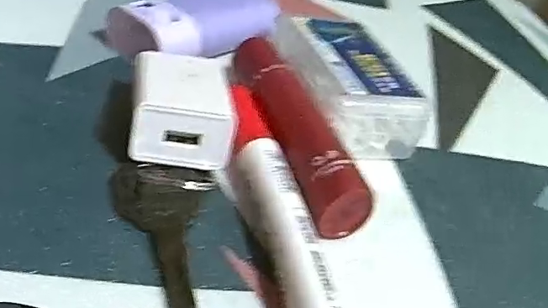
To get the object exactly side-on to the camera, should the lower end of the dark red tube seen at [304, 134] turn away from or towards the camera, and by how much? turn it away from the camera by 46°
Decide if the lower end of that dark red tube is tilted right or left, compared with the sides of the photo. right
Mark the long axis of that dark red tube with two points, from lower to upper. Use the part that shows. [355, 231] and [246, 40]
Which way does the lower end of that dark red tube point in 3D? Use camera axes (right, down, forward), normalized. (0.34, 0.63, -0.70)
